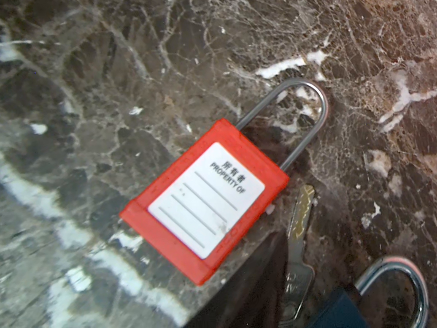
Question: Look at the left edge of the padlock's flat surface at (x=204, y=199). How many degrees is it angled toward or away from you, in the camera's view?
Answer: away by 9°

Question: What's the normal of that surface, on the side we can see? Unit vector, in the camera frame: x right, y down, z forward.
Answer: x=-0.13, y=-0.12, z=-0.98

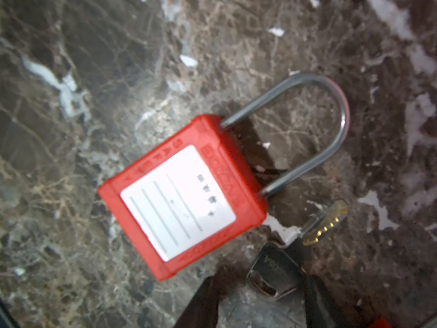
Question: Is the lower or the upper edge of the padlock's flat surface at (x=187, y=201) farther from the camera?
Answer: lower

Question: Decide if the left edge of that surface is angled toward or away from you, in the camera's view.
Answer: away

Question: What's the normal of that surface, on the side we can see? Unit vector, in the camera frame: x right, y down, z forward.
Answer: x=-0.24, y=0.20, z=-0.95

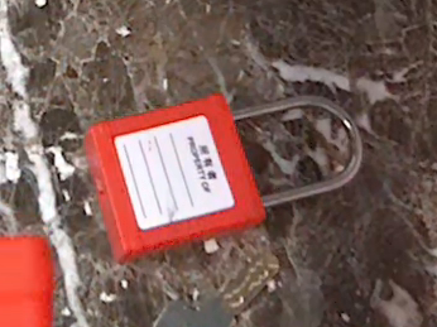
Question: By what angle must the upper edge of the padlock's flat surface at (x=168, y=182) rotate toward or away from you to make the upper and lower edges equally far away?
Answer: turn it toward me by 12°

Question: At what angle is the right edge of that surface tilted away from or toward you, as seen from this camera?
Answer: away by 12°

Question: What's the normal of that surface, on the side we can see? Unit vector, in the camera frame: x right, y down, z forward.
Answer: x=0.25, y=-0.23, z=-0.94

